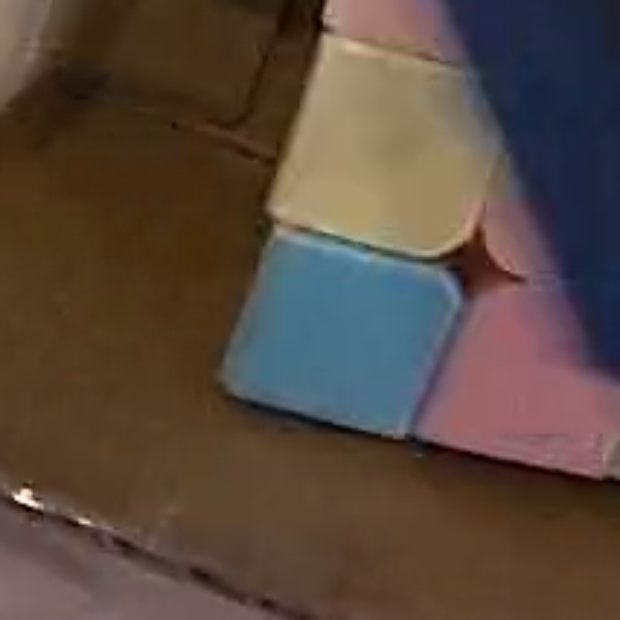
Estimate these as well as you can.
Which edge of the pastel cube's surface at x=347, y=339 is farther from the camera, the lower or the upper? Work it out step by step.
Normal (right, down, forward): [-0.12, 0.18, -0.98]
Result: The lower edge.
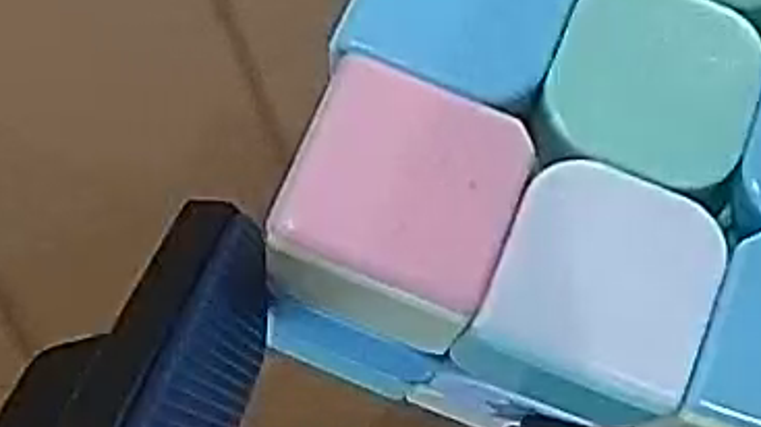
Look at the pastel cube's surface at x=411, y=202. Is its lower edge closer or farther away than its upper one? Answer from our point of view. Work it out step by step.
Normal (right, down, forward): [0.11, -0.36, -0.93]
Result: Closer.
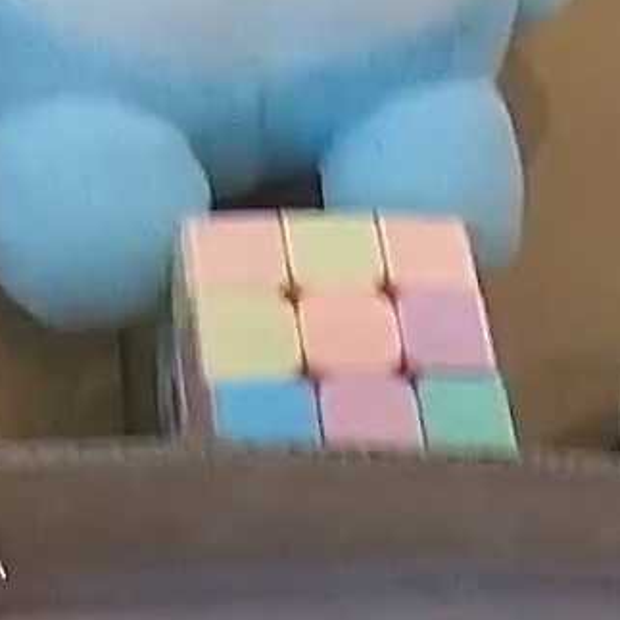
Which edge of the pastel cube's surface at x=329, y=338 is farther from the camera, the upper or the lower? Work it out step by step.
Normal (right, down, forward): [0.20, -0.61, -0.77]
Result: The upper edge.
